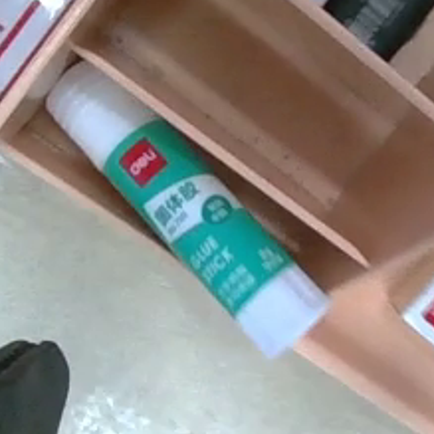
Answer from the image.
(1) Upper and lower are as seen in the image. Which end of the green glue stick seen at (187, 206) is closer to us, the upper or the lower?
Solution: lower
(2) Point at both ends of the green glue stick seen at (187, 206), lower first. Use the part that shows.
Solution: (301, 335) and (67, 70)
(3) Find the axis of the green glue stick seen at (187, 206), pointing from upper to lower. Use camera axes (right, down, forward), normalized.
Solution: [0.64, 0.73, -0.24]
